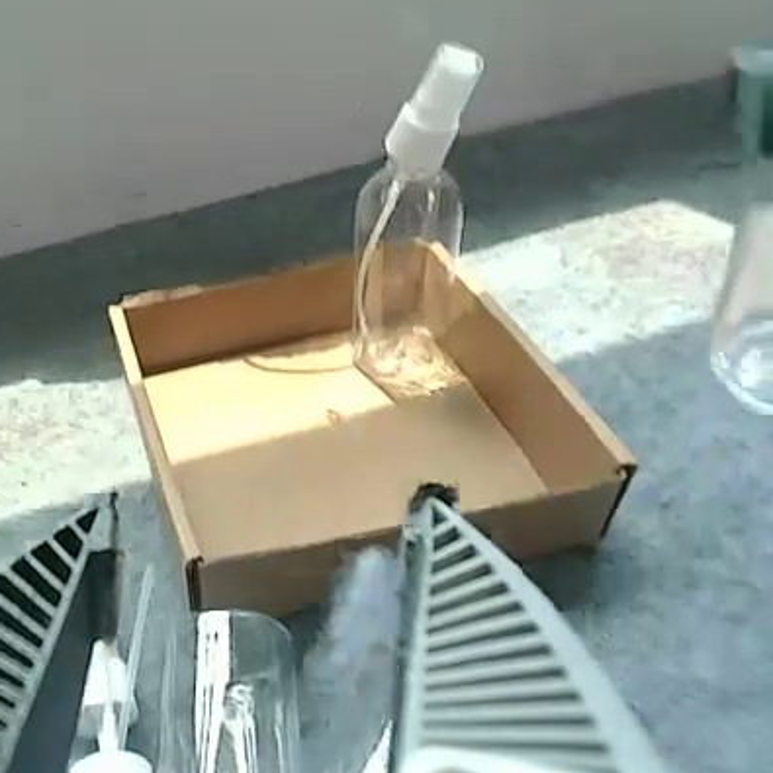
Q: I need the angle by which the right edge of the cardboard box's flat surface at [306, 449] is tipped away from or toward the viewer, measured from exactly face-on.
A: 0°.
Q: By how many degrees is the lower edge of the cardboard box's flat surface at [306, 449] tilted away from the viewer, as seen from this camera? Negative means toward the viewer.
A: -43
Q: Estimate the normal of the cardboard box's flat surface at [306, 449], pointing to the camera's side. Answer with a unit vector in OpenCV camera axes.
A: x=0.06, y=-0.73, z=-0.68
